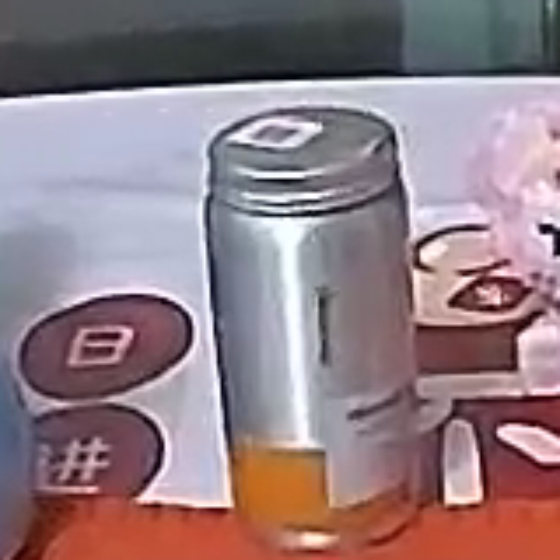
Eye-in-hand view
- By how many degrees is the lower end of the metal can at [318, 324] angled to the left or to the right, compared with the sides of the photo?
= 4° to the right
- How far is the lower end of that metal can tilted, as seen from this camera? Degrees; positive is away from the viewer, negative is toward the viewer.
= 23
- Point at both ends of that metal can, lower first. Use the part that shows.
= [332, 545] and [305, 104]
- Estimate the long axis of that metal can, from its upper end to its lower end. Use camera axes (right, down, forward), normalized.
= (0.07, 0.93, 0.36)
